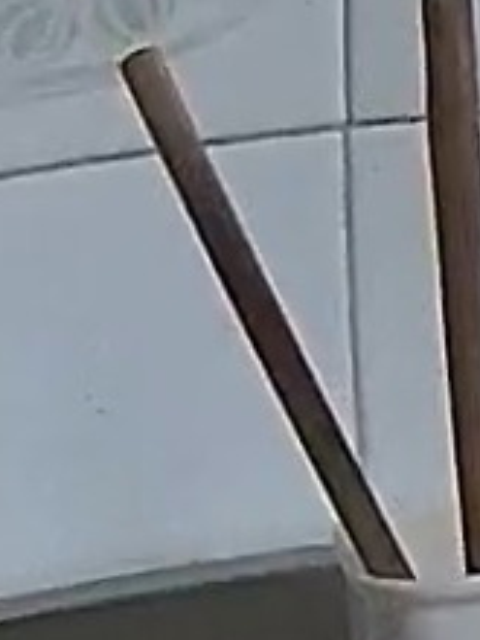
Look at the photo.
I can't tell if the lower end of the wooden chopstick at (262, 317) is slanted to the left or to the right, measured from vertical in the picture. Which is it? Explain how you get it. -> Ends: lower (397, 586); upper (135, 50)
Result: To the right
